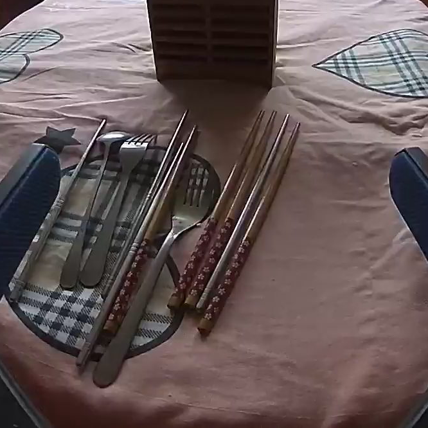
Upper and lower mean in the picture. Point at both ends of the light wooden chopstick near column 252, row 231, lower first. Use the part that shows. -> column 200, row 334 and column 299, row 123
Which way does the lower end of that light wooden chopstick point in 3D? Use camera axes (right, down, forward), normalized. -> [-0.39, 0.69, -0.61]
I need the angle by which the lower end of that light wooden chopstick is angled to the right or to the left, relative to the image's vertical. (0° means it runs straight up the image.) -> 25 degrees to the left
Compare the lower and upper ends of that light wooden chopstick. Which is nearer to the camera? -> the lower end
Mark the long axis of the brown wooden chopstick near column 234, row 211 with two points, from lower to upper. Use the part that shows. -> column 188, row 307 and column 276, row 111
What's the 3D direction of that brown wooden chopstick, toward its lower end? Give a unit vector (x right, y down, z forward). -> [-0.34, 0.71, -0.62]
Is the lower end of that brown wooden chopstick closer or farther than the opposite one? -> closer
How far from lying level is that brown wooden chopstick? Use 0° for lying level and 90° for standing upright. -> 1 degree
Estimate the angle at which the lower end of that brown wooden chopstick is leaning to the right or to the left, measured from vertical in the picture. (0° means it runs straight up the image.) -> 24 degrees to the left
